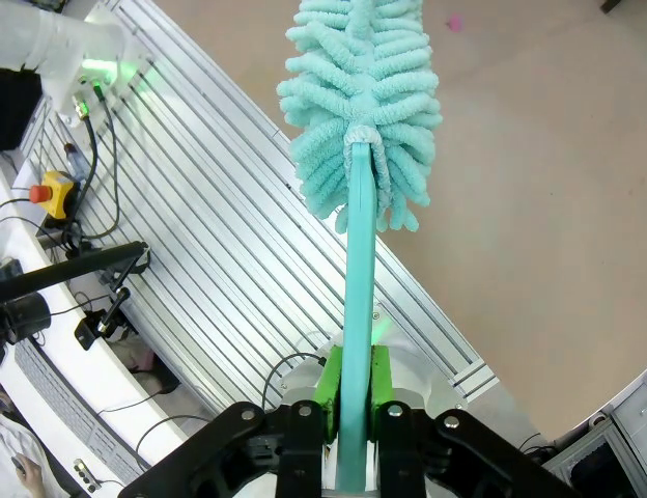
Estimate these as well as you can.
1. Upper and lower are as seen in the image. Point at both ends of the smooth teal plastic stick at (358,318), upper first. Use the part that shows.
(363,143) and (348,492)
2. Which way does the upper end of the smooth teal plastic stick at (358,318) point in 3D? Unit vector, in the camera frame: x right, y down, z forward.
(0.05, -0.98, 0.18)
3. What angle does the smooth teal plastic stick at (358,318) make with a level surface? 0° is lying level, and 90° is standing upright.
22°.
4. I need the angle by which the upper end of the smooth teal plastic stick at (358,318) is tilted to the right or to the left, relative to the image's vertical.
2° right.
